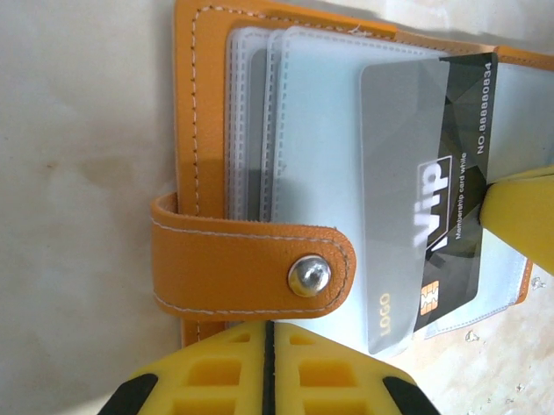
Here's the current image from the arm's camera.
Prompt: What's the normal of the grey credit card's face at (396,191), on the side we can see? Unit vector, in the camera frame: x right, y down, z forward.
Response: (0.46, 0.23, -0.86)

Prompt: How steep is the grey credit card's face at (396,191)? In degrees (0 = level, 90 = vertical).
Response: 1 degree.

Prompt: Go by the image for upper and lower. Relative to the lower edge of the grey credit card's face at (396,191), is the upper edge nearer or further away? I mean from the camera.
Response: Nearer.

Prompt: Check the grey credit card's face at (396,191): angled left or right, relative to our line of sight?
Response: Right.

